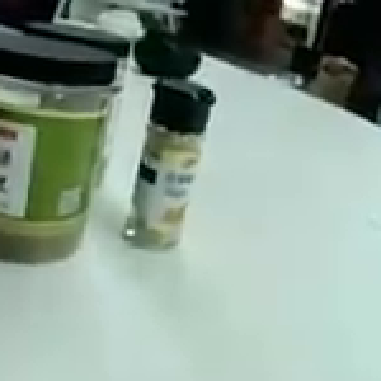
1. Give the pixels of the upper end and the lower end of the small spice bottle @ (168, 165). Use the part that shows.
(188, 82) and (148, 248)
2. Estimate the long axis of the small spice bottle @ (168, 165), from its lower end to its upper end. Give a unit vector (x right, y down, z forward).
x=0.24, y=-0.92, z=-0.31
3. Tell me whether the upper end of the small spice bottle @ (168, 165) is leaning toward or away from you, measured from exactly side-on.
toward
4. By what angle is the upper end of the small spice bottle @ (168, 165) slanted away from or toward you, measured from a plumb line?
2 degrees away
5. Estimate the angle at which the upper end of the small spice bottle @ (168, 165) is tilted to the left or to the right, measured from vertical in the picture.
14 degrees right
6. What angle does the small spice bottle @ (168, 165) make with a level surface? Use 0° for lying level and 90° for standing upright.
88 degrees
